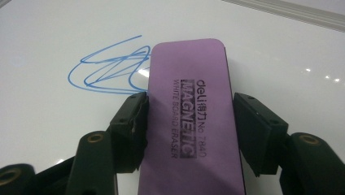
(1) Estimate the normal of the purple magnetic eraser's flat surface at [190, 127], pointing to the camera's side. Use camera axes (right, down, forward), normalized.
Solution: (-0.12, -0.39, -0.91)
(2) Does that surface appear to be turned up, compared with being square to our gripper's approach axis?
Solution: Yes.
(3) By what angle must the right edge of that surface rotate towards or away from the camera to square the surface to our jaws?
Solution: Turn it away from the camera by 8°.
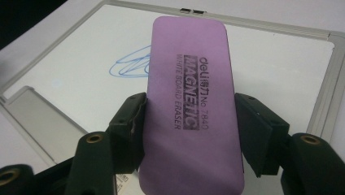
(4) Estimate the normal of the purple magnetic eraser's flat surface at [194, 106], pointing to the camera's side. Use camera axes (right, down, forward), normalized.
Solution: (0.01, -0.37, -0.93)
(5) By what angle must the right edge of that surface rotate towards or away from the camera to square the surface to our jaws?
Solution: 0°.
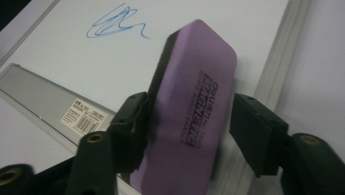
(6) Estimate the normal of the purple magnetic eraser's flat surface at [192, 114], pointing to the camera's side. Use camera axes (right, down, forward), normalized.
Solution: (0.56, -0.05, -0.82)
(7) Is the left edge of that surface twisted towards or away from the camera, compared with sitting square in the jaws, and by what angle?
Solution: Towards by 34°.
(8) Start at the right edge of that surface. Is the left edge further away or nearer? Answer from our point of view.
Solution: Nearer.
